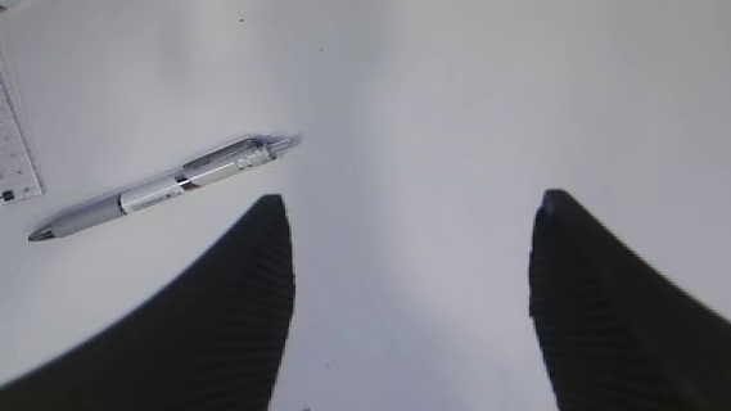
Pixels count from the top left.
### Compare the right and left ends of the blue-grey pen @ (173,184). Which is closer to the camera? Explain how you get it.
Ends: right (295,136); left (29,240)
Axis, left to right (right, down, forward): x=0.93, y=-0.35, z=-0.15
Result: right

